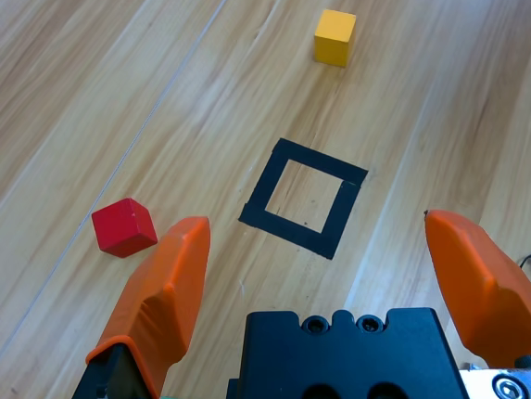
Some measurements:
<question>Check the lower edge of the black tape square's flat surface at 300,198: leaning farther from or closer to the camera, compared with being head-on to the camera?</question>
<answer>closer to the camera</answer>
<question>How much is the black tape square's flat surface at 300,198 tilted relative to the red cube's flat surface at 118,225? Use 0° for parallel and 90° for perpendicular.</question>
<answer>2 degrees</answer>
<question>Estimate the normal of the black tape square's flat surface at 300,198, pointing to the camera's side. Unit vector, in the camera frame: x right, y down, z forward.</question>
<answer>[-0.15, -0.34, -0.93]</answer>
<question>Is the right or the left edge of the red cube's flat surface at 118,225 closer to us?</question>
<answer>the right edge</answer>
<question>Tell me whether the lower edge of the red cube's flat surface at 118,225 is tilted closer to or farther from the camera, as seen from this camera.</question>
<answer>closer to the camera</answer>
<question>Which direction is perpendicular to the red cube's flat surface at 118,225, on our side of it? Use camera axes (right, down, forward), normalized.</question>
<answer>[-0.17, -0.31, -0.94]</answer>
